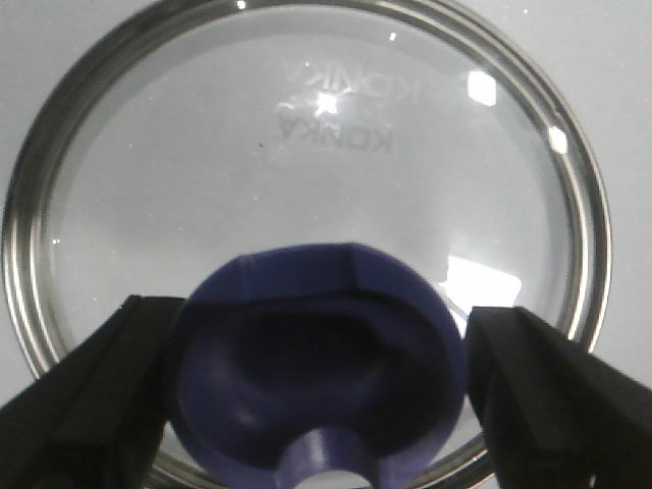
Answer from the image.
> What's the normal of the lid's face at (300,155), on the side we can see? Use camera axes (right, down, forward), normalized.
(0.03, 0.28, -0.96)
